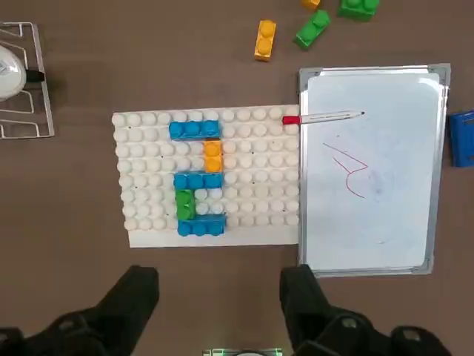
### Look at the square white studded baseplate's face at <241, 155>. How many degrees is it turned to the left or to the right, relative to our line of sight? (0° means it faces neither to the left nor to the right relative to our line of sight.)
1° to the left

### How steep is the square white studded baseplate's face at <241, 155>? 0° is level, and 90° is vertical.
0°

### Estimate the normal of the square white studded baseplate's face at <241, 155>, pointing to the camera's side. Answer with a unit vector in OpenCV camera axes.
x=-0.04, y=0.17, z=-0.98

